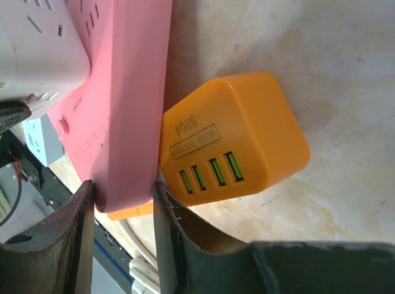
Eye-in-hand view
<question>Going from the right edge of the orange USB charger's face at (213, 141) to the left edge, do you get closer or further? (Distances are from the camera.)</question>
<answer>Further</answer>
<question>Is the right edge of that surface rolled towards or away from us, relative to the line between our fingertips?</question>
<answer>Towards</answer>
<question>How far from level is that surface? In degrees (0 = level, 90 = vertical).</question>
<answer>14°</answer>
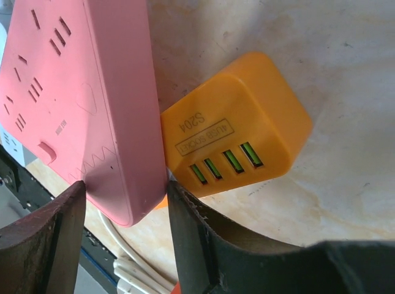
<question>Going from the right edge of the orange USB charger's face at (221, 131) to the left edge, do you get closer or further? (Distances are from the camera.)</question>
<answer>Further</answer>
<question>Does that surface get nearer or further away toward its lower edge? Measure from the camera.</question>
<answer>Further away</answer>
